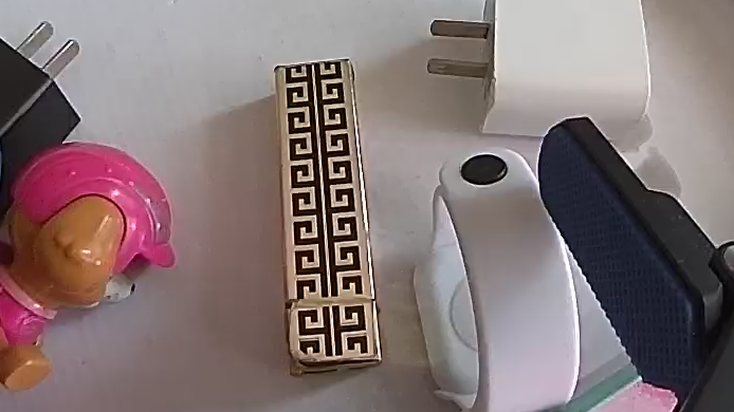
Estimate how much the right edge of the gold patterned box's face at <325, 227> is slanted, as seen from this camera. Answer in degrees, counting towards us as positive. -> 3
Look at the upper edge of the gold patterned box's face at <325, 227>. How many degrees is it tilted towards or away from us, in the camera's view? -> away by 15 degrees
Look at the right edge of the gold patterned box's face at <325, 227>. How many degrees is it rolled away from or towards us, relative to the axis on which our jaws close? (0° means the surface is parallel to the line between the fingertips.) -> towards by 8 degrees
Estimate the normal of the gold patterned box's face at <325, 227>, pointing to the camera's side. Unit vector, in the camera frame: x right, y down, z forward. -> x=0.00, y=-0.29, z=-0.96
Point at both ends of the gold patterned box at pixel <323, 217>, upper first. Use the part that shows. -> <311, 62> and <334, 371>
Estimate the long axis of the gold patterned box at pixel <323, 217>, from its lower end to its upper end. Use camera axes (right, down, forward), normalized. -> x=-0.11, y=-0.95, z=0.29
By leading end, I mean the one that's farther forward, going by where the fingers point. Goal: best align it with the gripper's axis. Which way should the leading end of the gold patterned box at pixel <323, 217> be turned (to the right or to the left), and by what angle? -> turn it right by 2 degrees
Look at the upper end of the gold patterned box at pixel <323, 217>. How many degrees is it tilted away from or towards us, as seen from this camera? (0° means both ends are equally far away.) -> away by 17 degrees
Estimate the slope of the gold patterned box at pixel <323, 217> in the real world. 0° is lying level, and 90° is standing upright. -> 0 degrees
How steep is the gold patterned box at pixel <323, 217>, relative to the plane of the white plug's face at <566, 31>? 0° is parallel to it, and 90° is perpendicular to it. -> 1 degree
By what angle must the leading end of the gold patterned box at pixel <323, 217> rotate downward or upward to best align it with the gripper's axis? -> turn it down by 33 degrees
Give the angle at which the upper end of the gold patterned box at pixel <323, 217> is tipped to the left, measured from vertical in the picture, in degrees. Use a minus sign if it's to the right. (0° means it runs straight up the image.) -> 4
